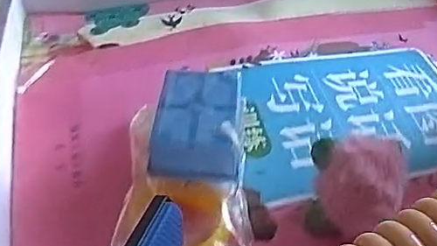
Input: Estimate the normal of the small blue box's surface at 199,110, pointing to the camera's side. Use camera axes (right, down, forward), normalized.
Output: x=-0.01, y=-0.71, z=-0.70
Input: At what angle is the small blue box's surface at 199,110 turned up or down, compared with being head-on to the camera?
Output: 47 degrees up
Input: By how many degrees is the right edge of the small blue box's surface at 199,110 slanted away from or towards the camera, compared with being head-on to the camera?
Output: 3 degrees towards
